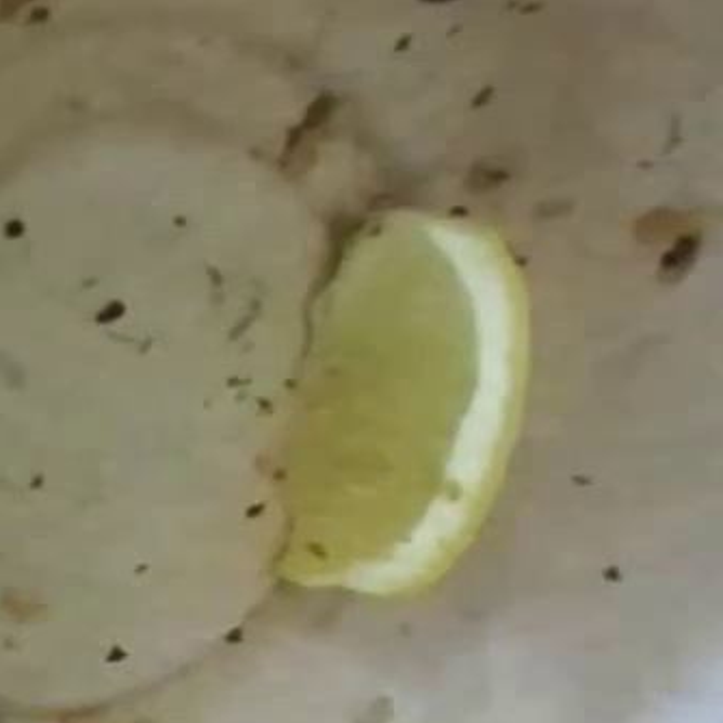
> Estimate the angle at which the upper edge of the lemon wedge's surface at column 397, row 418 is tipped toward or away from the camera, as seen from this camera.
6 deg toward
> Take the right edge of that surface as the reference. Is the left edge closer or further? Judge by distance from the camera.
further
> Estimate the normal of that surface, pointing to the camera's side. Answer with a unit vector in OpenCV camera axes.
(-0.37, 0.07, -0.93)
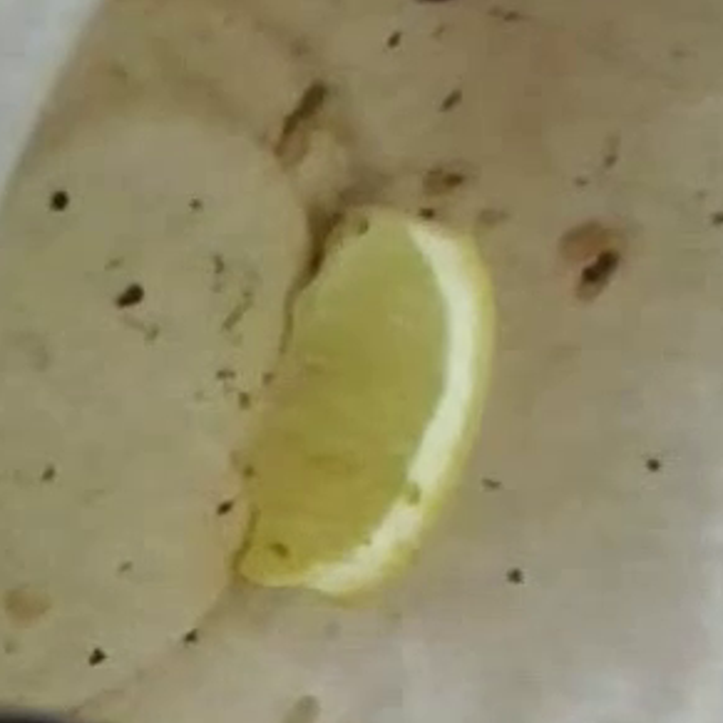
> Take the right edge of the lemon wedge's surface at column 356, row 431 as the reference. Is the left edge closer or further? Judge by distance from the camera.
further
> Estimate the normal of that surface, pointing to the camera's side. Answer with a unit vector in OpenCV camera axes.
(-0.18, 0.09, -0.98)
